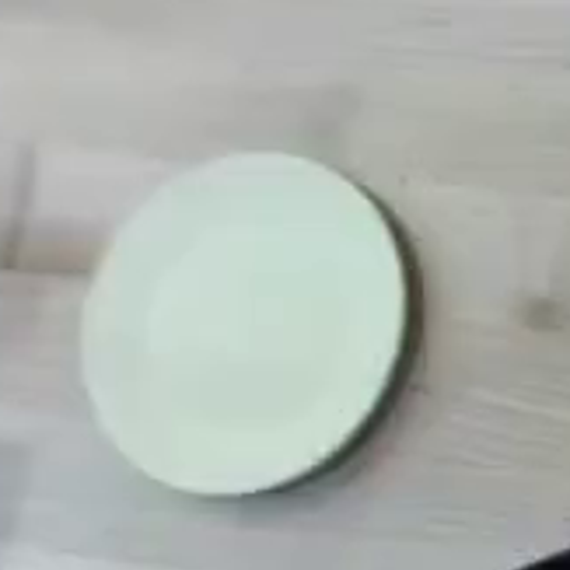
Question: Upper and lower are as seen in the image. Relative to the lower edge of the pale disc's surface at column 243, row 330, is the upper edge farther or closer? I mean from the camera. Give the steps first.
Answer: Normal (right, down, forward): [-0.63, -0.22, -0.75]
Result: Farther.

